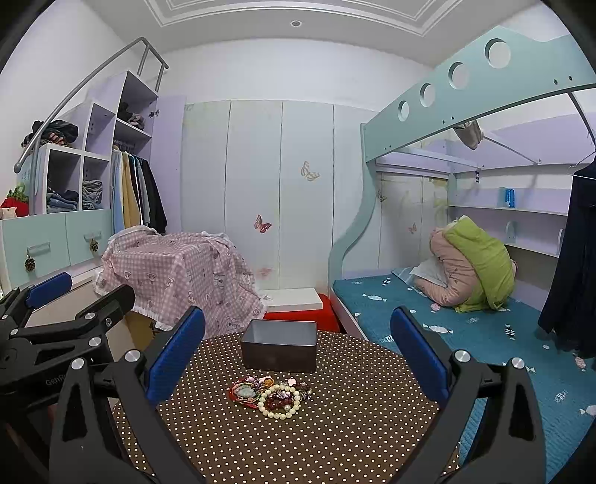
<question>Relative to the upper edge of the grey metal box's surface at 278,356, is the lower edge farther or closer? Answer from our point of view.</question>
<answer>farther</answer>
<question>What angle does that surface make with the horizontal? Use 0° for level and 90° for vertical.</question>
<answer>89°</answer>
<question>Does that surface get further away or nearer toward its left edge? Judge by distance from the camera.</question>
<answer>further away</answer>
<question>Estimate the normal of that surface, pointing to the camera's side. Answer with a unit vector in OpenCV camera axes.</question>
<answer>(-0.08, 0.16, -0.98)</answer>
